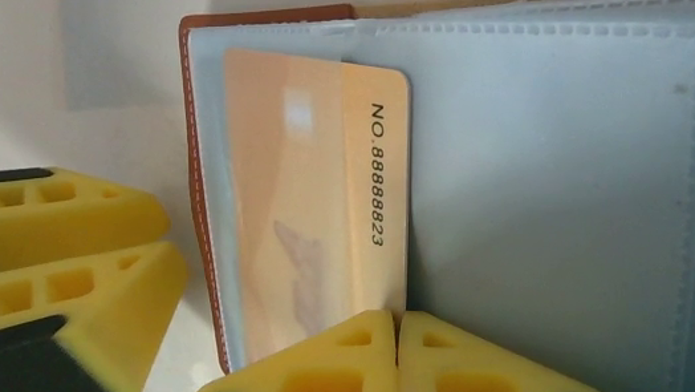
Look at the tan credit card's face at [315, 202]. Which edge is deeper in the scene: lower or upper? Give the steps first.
Normal (right, down, forward): x=-0.74, y=0.25, z=-0.63
Result: lower
